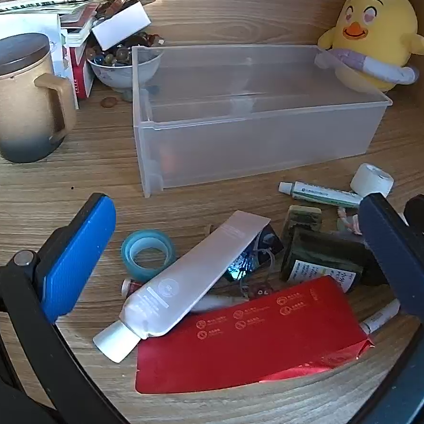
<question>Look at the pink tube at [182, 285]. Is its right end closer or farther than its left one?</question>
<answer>Farther.</answer>
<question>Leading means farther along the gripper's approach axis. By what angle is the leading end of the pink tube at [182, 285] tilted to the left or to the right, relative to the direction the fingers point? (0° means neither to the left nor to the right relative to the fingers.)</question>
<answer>42° right.</answer>
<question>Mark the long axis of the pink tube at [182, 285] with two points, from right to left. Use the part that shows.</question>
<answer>[259, 210] and [100, 352]</answer>
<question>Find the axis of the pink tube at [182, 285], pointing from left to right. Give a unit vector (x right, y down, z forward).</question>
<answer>(0.68, -0.62, 0.39)</answer>
